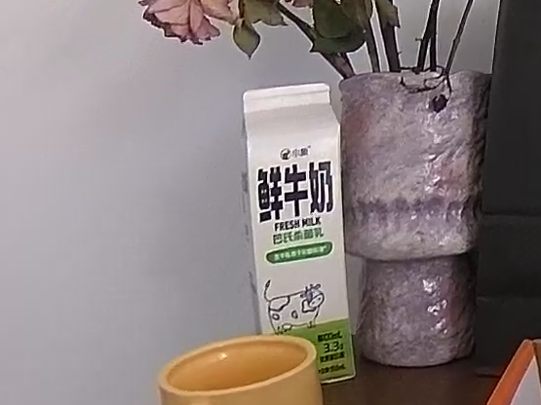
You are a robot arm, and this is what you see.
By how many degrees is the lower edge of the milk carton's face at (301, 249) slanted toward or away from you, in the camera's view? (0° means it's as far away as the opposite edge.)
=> away by 8 deg
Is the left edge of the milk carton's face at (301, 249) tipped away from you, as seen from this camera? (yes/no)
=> no
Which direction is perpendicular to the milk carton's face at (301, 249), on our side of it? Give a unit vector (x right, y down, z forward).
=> x=0.12, y=0.07, z=-0.99
